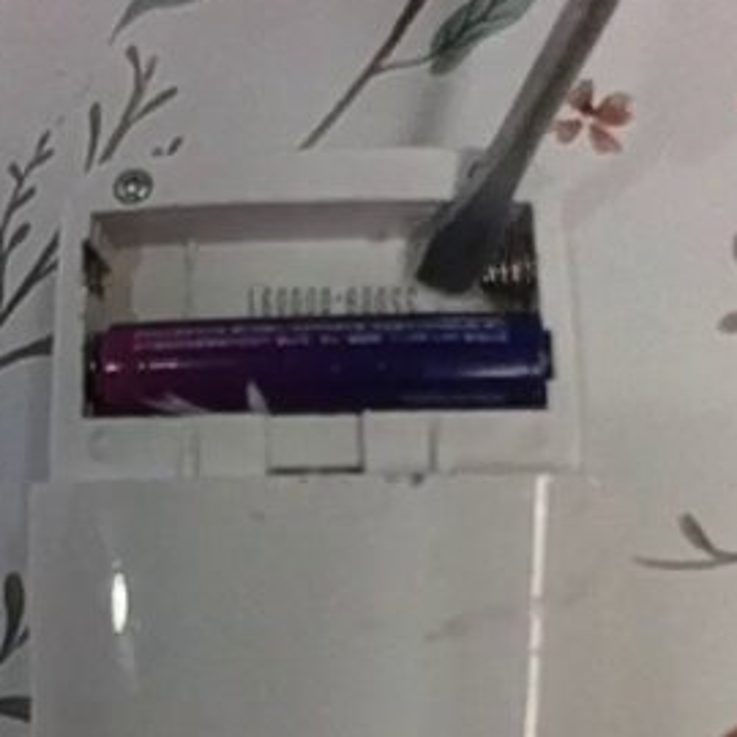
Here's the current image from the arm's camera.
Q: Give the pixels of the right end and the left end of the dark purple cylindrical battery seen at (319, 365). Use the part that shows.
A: (552, 363) and (87, 373)
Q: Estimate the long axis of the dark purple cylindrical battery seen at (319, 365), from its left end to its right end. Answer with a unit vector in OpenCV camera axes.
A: [1.00, -0.02, 0.02]
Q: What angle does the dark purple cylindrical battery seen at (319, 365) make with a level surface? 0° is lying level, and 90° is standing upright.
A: 2 deg.
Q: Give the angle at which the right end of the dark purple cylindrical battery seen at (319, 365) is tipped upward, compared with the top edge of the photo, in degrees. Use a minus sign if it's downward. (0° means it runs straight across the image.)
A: 1
